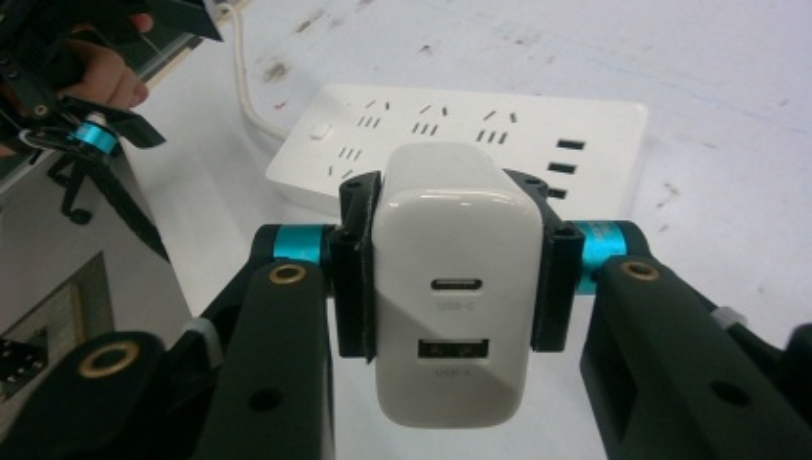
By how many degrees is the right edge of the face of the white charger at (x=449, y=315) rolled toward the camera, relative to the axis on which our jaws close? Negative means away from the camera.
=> 2
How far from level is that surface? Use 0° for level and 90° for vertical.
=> 52 deg
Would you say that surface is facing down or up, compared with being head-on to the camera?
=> down
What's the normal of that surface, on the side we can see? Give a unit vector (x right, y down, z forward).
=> x=-0.02, y=0.31, z=-0.95
